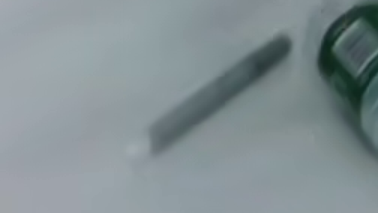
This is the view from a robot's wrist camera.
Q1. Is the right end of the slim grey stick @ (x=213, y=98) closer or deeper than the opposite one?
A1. deeper

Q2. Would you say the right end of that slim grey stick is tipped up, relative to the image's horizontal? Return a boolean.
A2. true

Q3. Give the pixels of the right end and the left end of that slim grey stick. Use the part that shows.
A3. (x=290, y=39) and (x=134, y=157)

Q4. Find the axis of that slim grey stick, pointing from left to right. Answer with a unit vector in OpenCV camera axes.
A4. (0.74, -0.56, 0.37)

